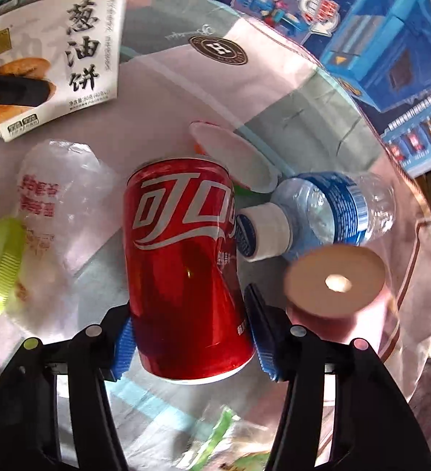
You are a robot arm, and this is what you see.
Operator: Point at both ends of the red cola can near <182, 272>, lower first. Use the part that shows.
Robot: <194, 384> and <174, 158>
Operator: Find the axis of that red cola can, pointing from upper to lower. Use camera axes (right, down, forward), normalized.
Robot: x=0.10, y=0.98, z=-0.15
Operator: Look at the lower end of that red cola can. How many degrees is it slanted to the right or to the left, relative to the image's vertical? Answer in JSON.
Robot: {"direction": "right", "degrees": 5}
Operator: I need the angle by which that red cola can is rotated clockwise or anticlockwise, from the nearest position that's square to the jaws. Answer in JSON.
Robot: {"direction": "anticlockwise", "degrees": 6}
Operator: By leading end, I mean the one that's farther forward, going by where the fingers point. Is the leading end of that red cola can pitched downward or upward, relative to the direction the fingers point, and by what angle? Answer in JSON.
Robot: {"direction": "up", "degrees": 65}
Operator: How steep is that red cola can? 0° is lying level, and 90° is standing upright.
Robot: 3 degrees
